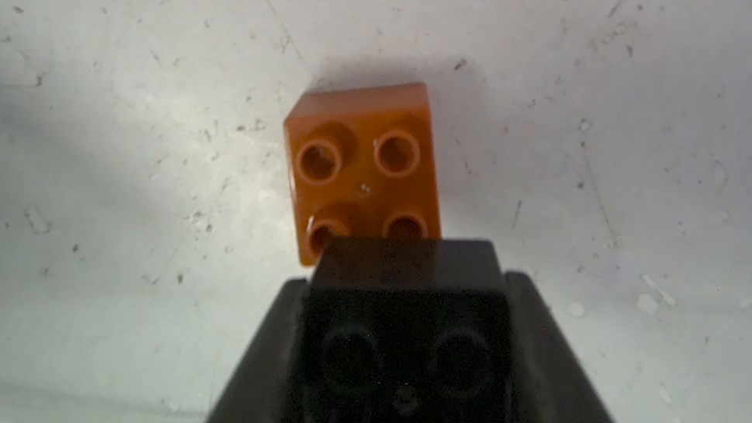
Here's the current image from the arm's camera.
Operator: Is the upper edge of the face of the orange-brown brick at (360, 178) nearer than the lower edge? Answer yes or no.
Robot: yes
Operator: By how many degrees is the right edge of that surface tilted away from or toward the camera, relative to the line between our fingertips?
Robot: 1 degree away
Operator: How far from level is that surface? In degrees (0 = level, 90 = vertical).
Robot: 12 degrees
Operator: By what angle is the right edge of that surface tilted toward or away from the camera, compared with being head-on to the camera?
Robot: 3 degrees toward
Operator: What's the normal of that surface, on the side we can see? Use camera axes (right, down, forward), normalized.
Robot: (-0.02, 0.24, -0.97)
